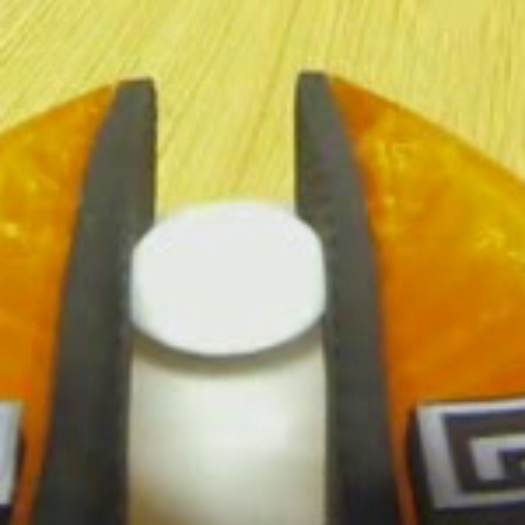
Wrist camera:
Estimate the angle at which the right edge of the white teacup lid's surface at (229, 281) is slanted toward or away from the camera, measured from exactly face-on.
2 deg toward

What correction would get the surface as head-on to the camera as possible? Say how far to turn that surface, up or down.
turn it 40 deg down

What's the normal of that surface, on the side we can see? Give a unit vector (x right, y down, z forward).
[-0.01, -0.65, -0.76]

